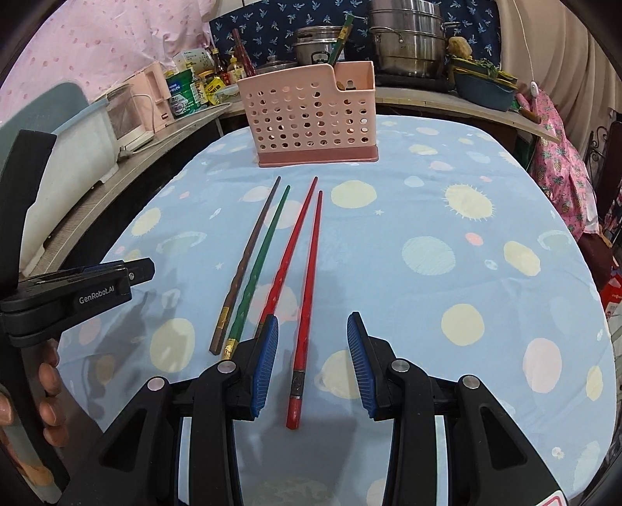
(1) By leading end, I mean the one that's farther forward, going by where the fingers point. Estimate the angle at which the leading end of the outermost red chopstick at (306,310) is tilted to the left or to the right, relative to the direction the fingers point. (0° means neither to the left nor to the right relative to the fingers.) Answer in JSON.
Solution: {"direction": "right", "degrees": 6}
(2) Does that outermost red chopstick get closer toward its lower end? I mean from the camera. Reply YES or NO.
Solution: YES
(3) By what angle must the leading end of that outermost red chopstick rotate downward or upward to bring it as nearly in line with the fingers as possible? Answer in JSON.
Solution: {"turn": "down", "degrees": 34}
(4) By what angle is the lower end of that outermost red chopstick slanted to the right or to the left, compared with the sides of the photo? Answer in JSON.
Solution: {"direction": "left", "degrees": 7}
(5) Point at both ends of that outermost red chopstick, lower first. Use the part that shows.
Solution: (292,429) and (320,190)
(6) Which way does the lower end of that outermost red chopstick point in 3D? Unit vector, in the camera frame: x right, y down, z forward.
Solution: (-0.09, 0.73, -0.68)
